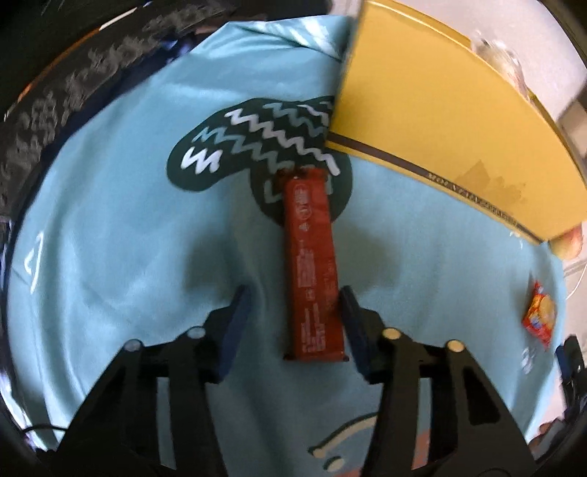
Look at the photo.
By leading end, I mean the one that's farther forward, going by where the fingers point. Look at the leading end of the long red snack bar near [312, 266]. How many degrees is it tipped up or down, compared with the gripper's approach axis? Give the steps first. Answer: Ends: upper [302, 167]; lower [318, 363]
Axis, lower to upper (right, down, forward): [-0.05, -0.92, 0.39]
Fingers: [-0.02, -0.28, 0.96]
Result: 51° up
